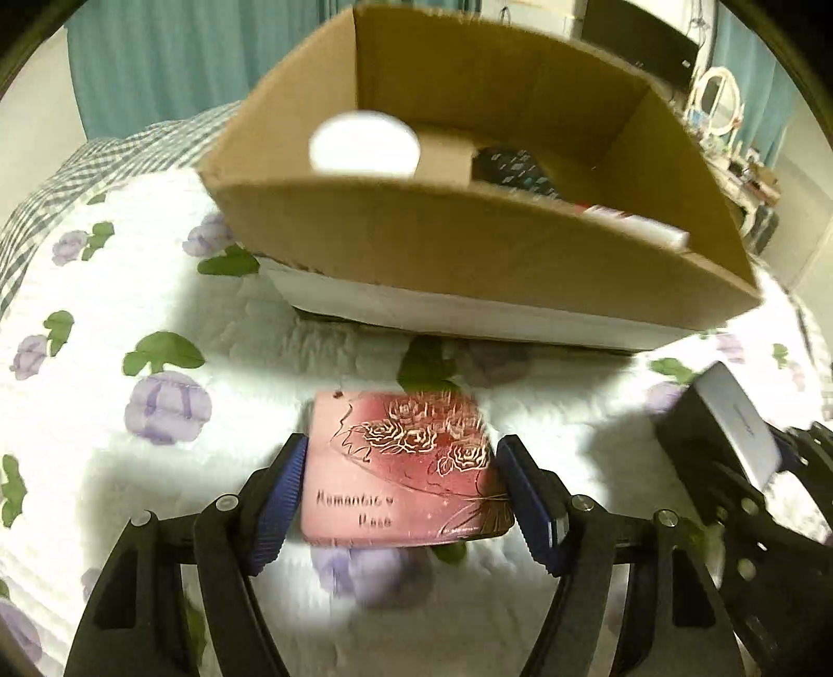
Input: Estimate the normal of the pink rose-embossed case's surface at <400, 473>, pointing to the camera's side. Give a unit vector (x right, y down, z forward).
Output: x=0.09, y=-0.65, z=-0.75
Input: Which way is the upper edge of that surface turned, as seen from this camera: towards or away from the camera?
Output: Away
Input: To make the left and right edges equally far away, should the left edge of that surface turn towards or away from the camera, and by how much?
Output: Turn it away from the camera by 3 degrees
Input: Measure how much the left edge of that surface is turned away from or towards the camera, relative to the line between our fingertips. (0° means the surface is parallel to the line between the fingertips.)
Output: Towards by 3 degrees
